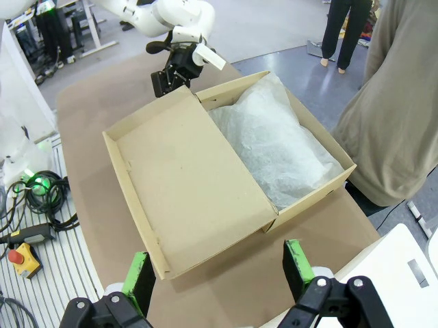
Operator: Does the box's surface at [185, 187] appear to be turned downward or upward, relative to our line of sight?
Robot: up
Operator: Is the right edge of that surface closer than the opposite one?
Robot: yes
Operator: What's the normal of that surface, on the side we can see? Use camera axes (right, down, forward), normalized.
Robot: (-0.18, -0.42, -0.89)
